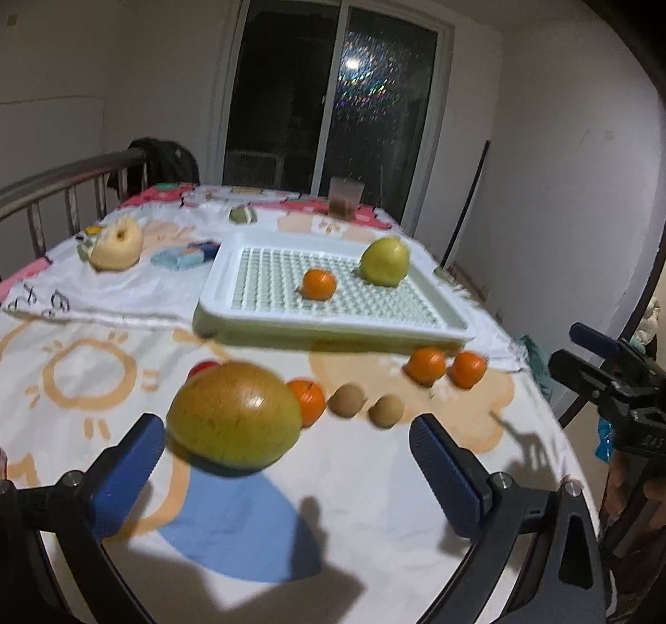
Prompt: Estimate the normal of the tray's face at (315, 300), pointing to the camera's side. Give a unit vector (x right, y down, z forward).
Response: x=0.23, y=-0.83, z=-0.52

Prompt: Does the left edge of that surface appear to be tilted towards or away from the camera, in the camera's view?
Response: towards the camera

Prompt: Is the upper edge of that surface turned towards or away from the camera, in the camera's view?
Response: away from the camera

